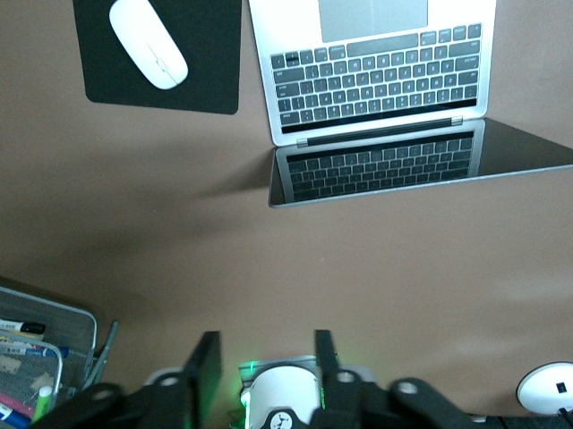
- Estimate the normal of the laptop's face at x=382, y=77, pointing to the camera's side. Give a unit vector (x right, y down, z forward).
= [0.02, 0.41, -0.91]
